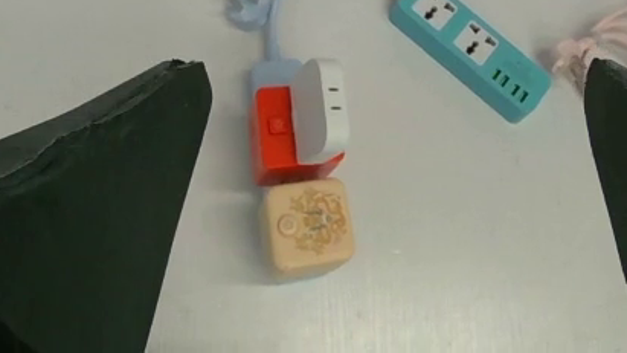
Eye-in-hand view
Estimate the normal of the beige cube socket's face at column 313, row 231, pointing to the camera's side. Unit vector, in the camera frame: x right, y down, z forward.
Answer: [0.13, -0.23, -0.96]
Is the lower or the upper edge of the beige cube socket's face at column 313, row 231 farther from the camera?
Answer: The upper edge.
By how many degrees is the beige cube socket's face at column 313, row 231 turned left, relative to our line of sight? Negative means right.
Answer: -8
